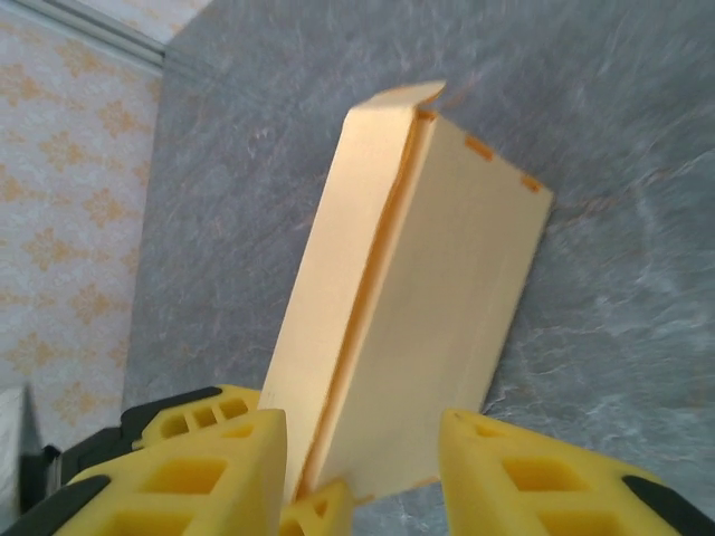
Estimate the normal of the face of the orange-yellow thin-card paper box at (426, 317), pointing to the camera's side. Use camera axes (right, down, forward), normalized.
[0.66, 0.26, -0.71]

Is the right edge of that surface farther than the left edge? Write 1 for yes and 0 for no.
1

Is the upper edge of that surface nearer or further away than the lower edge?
Nearer

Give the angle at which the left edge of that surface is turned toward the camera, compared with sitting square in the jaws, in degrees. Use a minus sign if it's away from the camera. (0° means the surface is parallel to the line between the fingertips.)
42

